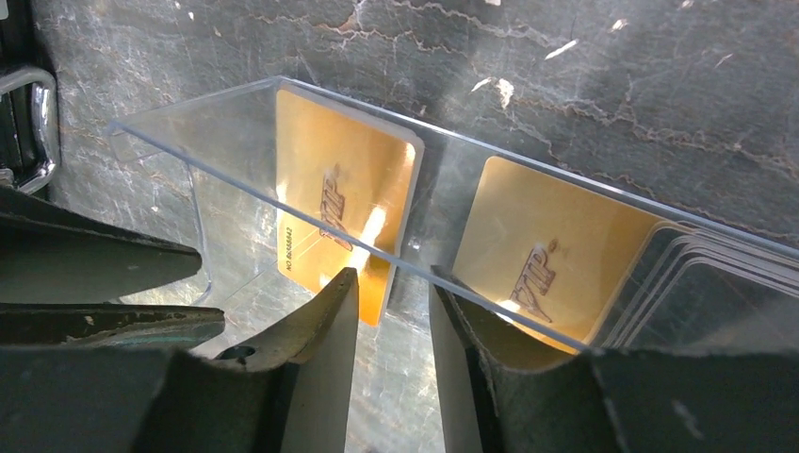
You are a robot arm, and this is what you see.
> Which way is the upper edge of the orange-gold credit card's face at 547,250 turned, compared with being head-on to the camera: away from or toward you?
Toward me.
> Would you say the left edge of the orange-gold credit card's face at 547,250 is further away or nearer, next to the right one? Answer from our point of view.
Further away.
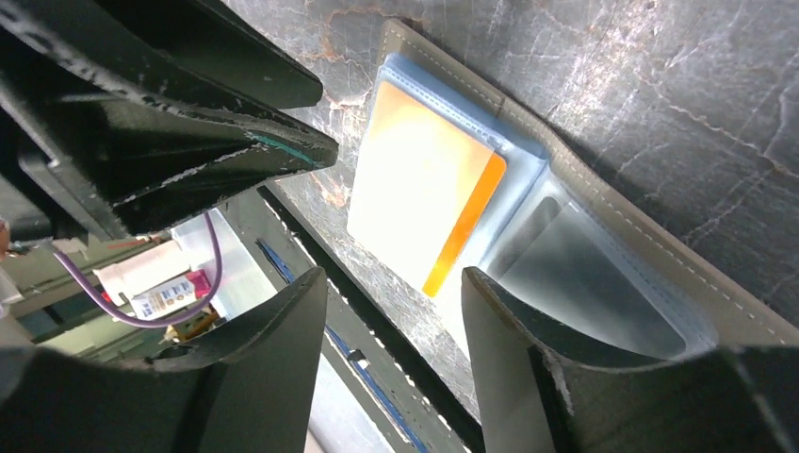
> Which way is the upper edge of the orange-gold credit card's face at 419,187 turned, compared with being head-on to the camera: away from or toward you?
Toward me.
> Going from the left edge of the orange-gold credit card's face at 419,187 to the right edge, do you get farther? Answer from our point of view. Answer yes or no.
No.
